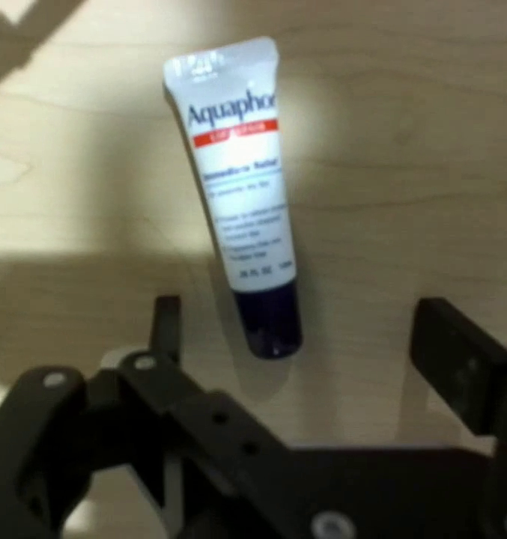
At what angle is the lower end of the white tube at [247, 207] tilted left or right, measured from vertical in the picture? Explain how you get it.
Ends: lower [282, 357]; upper [210, 48]
Result: right by 13 degrees
